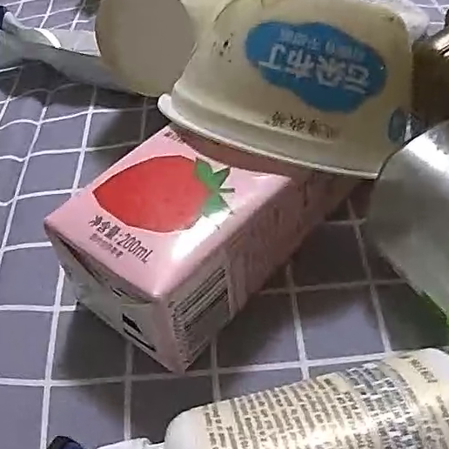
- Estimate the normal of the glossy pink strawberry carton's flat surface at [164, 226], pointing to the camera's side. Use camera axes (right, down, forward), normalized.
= [-0.04, -0.68, -0.74]
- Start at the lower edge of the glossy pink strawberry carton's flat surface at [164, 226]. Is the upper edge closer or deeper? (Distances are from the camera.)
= deeper
